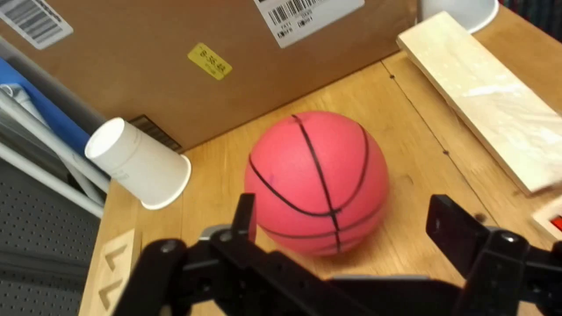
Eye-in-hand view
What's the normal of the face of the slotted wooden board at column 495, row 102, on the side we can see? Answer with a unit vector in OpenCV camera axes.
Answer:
[-0.43, -0.47, -0.77]
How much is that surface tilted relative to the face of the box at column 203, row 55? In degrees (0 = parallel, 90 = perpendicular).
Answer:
86°
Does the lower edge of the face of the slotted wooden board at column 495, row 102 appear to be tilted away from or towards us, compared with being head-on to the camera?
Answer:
Towards us
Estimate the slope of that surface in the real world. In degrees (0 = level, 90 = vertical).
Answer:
6°
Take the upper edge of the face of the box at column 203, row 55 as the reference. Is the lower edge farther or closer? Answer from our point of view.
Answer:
Farther
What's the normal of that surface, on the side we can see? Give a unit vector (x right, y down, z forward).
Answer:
[0.14, 0.77, -0.63]
